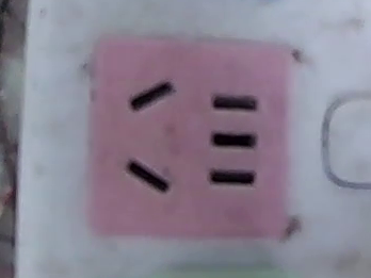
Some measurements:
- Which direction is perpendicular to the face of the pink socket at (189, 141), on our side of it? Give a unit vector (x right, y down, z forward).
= (0.10, -0.02, -1.00)
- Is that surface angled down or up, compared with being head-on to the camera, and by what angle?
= up by 1°
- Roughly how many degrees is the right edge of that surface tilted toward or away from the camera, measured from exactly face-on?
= away from the camera by 6°
